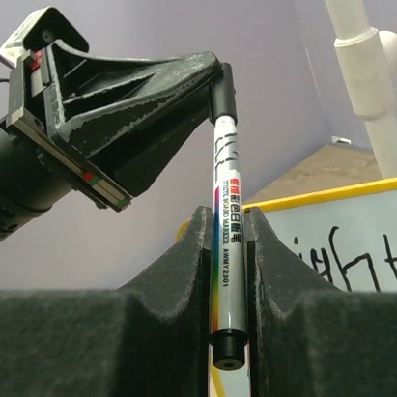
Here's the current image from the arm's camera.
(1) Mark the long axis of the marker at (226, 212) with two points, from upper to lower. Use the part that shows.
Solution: (224, 64) and (229, 370)
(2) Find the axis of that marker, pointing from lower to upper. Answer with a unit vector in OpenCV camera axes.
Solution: x=0.04, y=-0.65, z=0.76
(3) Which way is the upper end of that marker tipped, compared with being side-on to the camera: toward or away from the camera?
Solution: away
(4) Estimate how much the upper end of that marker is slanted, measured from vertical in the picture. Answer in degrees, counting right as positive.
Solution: -1
